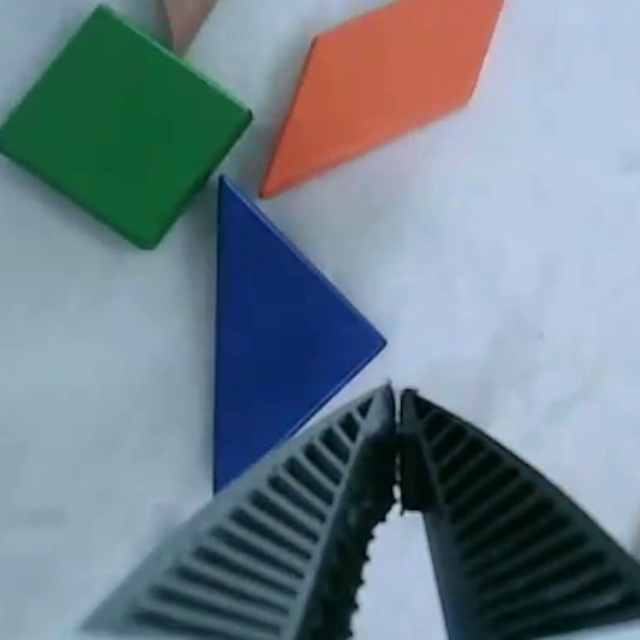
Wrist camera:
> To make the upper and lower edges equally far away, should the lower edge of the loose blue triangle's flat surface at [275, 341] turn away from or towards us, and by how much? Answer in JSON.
{"turn": "towards", "degrees": 3}
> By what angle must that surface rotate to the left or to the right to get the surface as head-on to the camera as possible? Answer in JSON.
{"turn": "right", "degrees": 6}
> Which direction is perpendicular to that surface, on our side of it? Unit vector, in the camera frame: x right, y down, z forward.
(-0.05, 0.02, -1.00)
